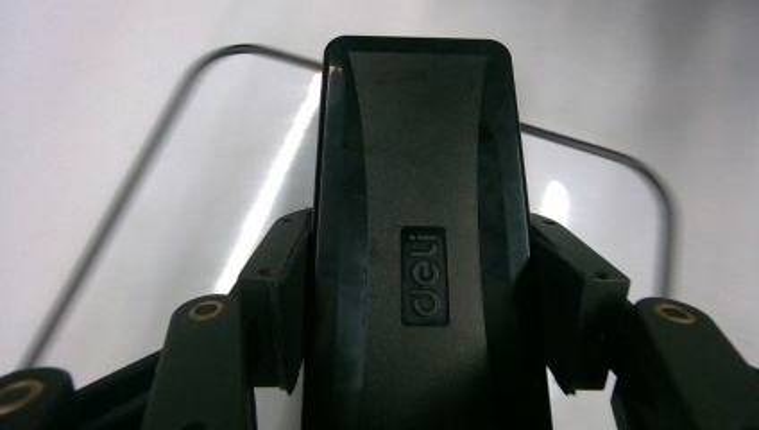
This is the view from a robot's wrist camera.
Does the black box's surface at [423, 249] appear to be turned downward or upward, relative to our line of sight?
up

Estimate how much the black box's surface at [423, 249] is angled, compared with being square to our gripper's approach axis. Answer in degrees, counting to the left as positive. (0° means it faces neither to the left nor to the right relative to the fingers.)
-2

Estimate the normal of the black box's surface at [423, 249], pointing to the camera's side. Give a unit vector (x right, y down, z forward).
x=0.03, y=-0.30, z=-0.95

